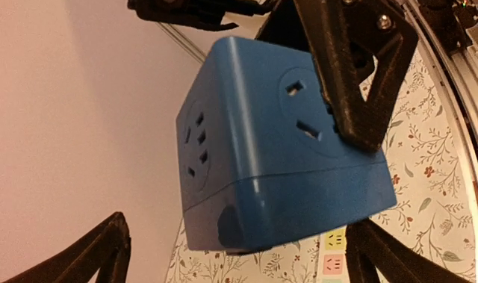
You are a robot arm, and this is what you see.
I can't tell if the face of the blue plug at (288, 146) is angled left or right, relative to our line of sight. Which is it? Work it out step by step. Normal (right, down, forward): x=0.36, y=-0.30, z=-0.89
Result: right
